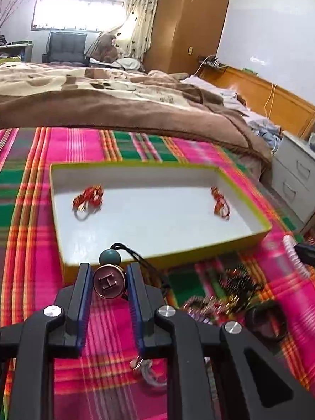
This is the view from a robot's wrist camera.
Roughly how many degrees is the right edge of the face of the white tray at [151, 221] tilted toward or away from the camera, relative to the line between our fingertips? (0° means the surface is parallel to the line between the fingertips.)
Away by 8°
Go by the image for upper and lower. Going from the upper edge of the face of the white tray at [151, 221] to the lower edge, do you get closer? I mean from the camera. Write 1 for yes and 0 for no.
1
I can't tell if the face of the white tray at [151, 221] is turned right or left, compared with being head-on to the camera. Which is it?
Right
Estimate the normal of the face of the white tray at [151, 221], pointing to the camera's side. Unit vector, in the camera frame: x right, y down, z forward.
(0.30, -0.72, -0.63)
